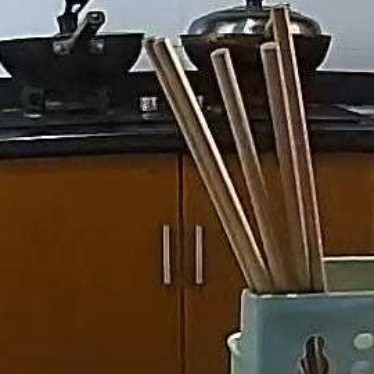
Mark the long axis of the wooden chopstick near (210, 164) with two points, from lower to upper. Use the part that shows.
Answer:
(263, 294) and (155, 36)
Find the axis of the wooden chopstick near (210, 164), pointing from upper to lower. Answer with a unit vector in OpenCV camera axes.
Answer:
x=0.38, y=0.90, z=0.23
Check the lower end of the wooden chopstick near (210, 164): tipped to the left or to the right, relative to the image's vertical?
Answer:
to the right
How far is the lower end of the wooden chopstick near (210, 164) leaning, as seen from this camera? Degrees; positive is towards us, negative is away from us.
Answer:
-13
